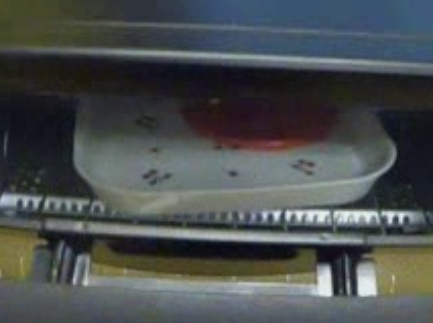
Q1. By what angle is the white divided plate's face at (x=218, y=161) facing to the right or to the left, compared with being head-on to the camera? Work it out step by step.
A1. Normal (right, down, forward): (0.01, -0.74, -0.67)
Result: Right by 1°

